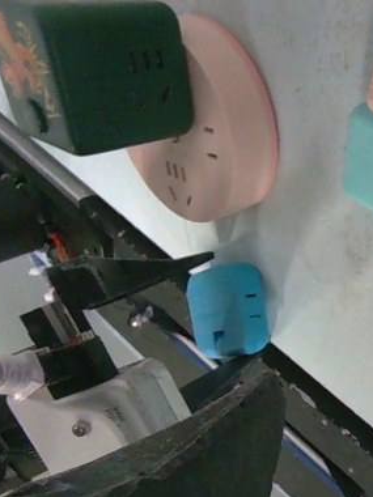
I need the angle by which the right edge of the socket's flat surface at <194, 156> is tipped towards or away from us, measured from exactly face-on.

towards us by 56 degrees

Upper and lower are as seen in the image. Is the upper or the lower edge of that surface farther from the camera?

the lower edge

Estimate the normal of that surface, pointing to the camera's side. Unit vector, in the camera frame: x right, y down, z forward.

x=-0.79, y=0.38, z=-0.48

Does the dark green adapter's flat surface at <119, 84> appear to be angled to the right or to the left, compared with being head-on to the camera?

to the right

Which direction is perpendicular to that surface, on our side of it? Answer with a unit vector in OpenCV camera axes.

x=0.54, y=0.30, z=-0.79

